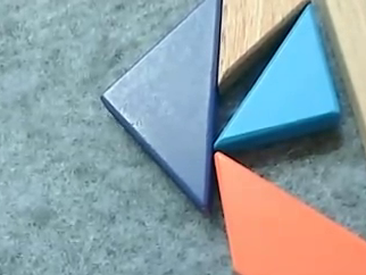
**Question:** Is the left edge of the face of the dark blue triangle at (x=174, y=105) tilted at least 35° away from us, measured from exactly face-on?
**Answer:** no

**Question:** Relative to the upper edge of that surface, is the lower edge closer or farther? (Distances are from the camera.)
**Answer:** closer

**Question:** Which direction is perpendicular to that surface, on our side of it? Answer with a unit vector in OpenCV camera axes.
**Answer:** x=-0.20, y=-0.38, z=-0.90

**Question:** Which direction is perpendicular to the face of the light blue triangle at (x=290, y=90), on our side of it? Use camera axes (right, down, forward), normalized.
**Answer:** x=-0.21, y=-0.43, z=-0.88

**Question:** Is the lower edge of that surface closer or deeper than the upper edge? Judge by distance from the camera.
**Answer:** closer

